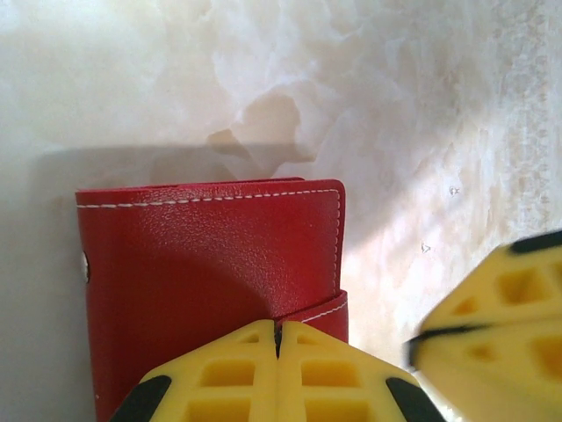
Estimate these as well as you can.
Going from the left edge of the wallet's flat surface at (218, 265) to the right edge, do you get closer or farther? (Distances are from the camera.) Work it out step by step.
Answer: Normal (right, down, forward): x=0.62, y=0.10, z=-0.77
Result: farther
